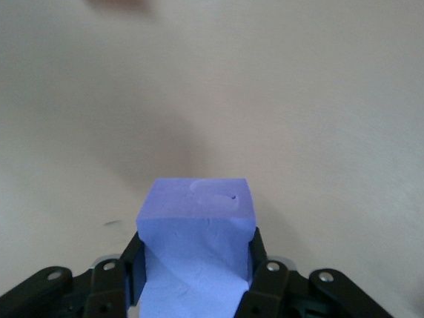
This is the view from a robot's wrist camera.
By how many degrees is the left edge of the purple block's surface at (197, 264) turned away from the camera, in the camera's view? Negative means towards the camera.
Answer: 6
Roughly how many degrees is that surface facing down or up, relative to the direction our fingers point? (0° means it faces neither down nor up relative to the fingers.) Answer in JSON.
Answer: {"direction": "down", "degrees": 7}
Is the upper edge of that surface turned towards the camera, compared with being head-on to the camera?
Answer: yep
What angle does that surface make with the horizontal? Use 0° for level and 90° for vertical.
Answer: 7°
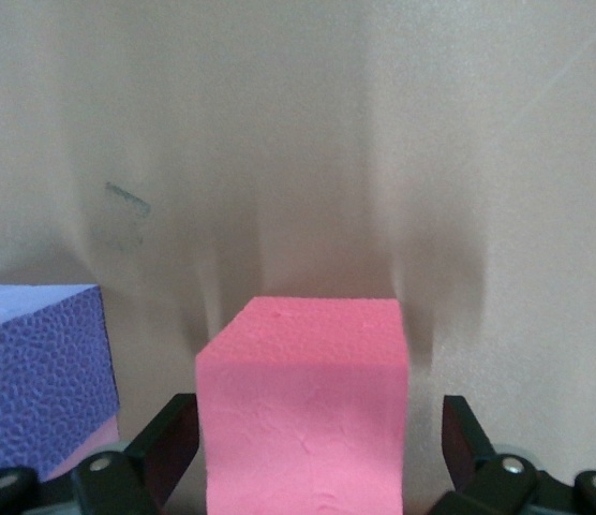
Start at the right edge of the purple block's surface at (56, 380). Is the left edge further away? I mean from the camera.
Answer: nope
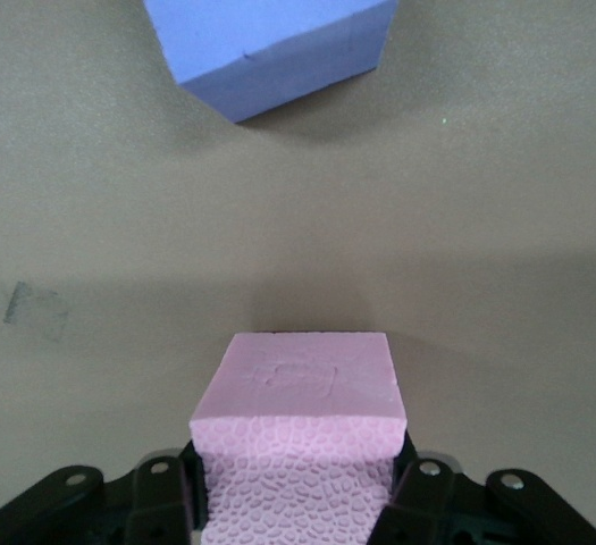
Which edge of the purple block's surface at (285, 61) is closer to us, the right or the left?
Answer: left
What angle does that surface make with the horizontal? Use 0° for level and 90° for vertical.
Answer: 89°
